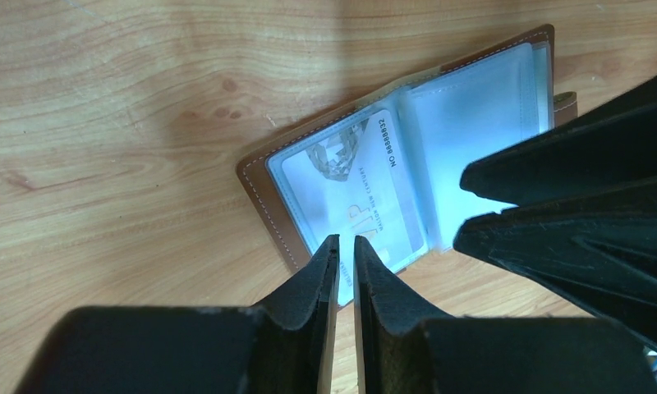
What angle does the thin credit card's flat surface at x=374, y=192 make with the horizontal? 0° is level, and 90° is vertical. 18°
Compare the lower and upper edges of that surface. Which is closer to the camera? Upper
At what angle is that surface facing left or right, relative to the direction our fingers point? Right by 6°
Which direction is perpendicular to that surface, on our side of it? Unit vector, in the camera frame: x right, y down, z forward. [0.04, 0.45, -0.89]
